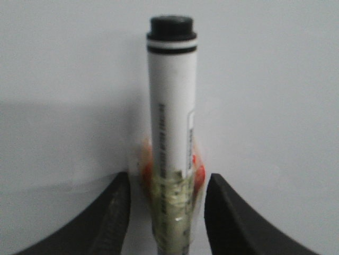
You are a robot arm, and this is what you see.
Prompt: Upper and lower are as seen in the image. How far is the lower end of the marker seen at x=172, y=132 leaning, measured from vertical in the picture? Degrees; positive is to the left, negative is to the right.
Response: 0

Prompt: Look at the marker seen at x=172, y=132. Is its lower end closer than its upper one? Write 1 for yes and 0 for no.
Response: 0

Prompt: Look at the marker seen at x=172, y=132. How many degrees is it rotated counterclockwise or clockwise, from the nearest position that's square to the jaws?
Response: CCW by 2 deg

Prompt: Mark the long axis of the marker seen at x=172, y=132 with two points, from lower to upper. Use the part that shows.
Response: x=171, y=254 and x=172, y=16

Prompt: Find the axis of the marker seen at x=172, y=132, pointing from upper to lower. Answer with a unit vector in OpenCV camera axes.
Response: x=0.00, y=0.90, z=0.44

